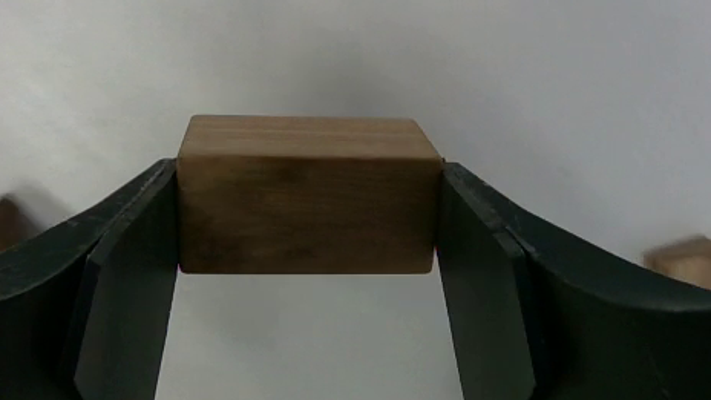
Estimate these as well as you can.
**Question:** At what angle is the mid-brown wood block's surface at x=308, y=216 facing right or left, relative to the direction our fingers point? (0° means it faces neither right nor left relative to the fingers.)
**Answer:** Right by 8 deg

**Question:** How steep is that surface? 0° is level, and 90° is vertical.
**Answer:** 6 deg

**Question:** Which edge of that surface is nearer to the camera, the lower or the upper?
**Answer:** The upper edge

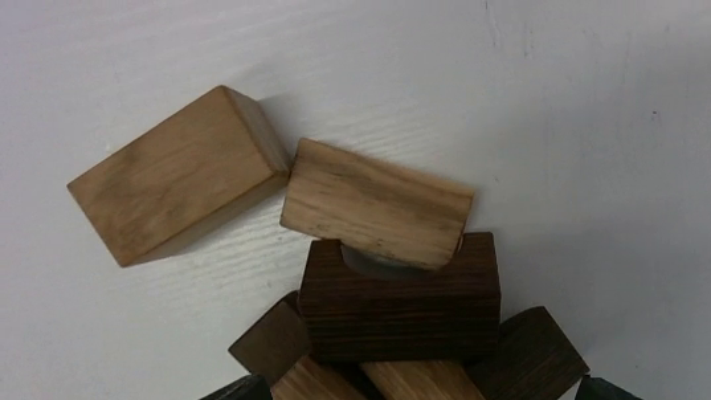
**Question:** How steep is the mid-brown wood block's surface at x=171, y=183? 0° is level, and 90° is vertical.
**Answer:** 1 deg

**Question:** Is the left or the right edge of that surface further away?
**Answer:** The left edge

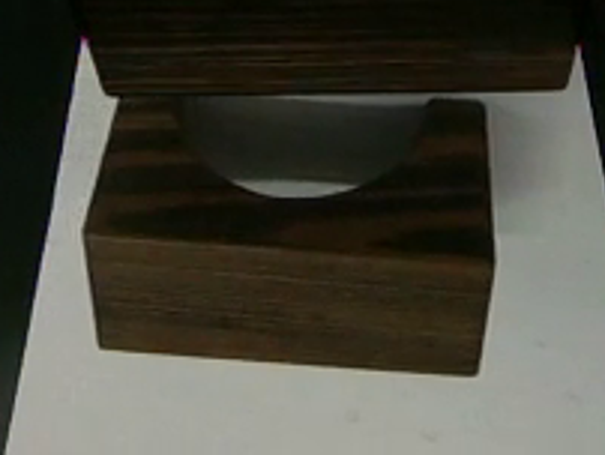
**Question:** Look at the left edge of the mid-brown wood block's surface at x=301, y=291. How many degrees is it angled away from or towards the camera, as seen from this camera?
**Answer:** Away from the camera by 7 deg

